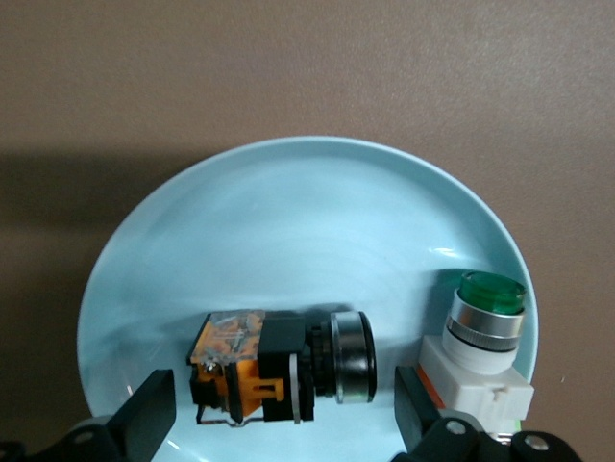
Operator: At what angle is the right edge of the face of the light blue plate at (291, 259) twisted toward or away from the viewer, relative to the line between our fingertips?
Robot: away by 3°
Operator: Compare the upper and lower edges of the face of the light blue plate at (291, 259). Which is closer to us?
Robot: upper
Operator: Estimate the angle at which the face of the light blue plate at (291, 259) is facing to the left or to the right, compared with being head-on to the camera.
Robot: right by 1°
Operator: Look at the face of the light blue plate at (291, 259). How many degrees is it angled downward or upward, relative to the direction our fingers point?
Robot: down by 12°
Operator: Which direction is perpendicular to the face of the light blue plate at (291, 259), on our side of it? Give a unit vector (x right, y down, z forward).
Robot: x=0.05, y=0.28, z=-0.96
